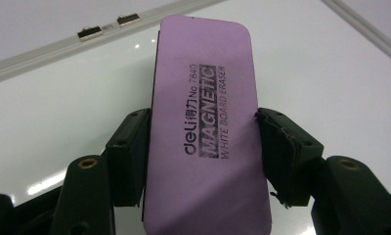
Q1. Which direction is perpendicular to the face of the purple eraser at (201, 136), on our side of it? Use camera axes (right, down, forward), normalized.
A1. [0.16, -0.37, -0.92]

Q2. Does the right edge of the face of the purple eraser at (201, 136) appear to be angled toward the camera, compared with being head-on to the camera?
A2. no

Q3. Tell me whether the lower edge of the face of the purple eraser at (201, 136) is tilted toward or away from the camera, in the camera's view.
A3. toward

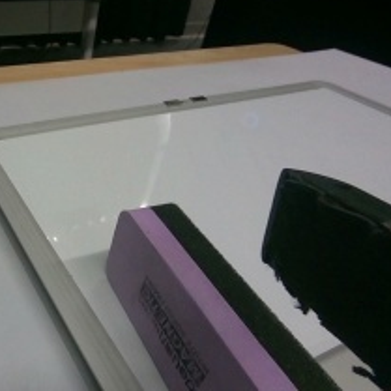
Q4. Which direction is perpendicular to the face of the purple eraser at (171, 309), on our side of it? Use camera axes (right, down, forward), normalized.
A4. [-0.78, 0.11, -0.61]

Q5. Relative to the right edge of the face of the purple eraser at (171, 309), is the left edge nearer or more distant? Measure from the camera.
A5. more distant

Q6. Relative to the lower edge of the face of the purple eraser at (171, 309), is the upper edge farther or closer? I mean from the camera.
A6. closer

